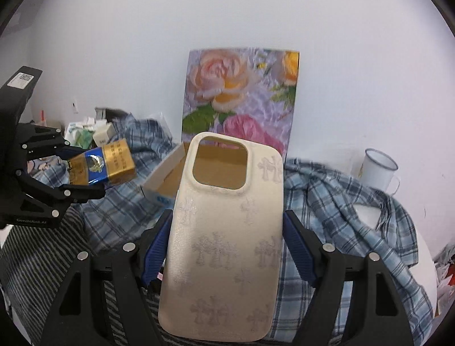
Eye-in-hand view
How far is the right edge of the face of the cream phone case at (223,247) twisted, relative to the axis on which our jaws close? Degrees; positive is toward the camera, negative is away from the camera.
-9
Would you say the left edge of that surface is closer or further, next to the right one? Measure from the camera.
closer
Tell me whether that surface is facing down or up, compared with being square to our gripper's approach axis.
up
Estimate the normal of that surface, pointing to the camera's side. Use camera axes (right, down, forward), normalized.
[0.17, -0.46, -0.87]
